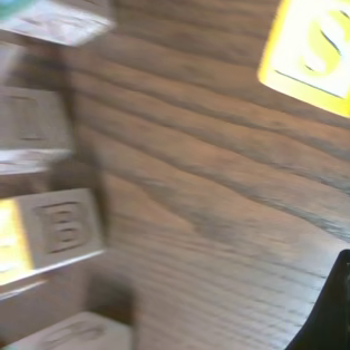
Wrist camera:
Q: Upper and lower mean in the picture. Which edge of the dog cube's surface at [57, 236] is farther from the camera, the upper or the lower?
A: the upper edge
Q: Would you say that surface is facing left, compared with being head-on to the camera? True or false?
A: false
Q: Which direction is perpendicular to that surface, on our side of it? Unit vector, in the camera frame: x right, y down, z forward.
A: [0.67, -0.28, -0.69]
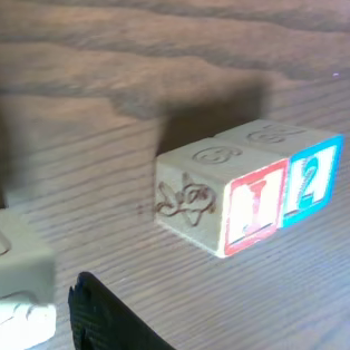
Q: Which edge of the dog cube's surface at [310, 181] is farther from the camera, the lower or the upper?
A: the lower edge
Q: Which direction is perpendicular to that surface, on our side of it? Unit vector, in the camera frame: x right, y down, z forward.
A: [0.74, 0.30, -0.61]
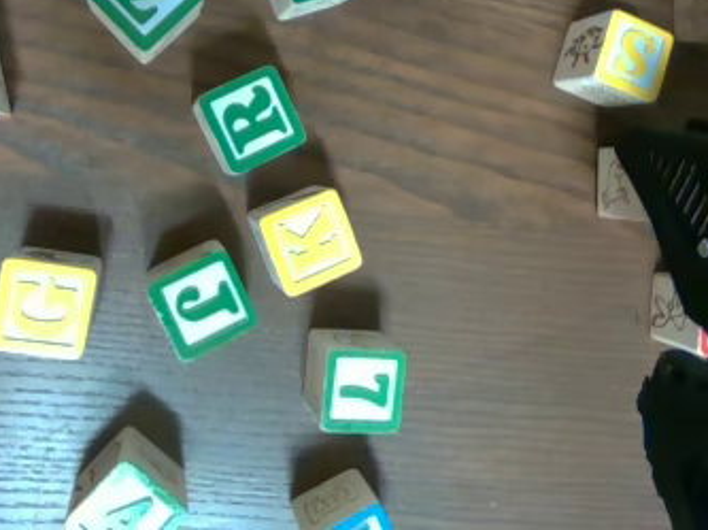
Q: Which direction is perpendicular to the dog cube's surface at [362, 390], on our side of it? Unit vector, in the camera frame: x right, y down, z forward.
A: [0.27, 0.15, -0.95]
